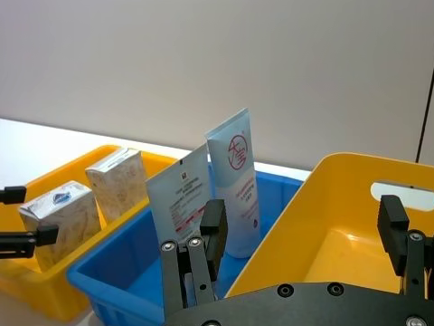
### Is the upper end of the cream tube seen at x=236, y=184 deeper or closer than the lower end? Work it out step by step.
Ends: upper x=224, y=111; lower x=249, y=257
Axis, lower to upper (right, down, forward): [-0.16, -0.88, -0.44]
Result: closer

